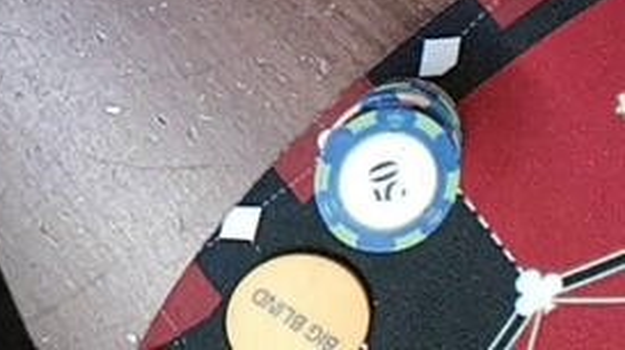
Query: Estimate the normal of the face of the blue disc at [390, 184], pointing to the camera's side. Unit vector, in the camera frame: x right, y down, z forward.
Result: (-0.12, 0.23, -0.97)
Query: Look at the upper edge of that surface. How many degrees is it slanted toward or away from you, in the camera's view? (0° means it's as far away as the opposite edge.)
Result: toward me by 14°
